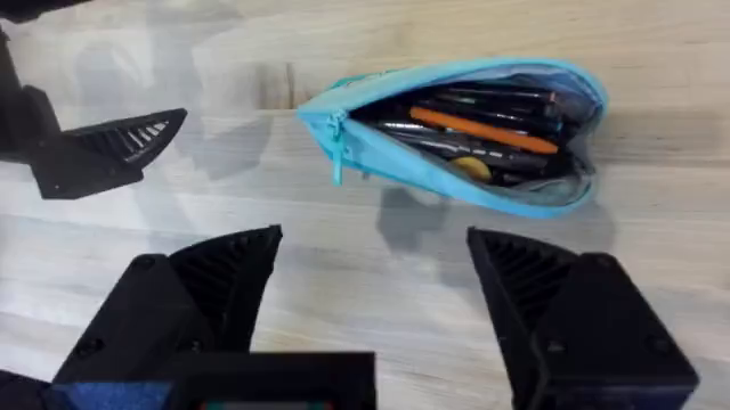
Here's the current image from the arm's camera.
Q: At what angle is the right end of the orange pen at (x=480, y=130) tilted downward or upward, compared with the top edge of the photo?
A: Down by 15°
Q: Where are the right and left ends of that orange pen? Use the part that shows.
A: (x=557, y=150) and (x=409, y=111)
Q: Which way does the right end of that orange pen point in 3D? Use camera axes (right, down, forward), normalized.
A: (0.92, 0.31, -0.26)
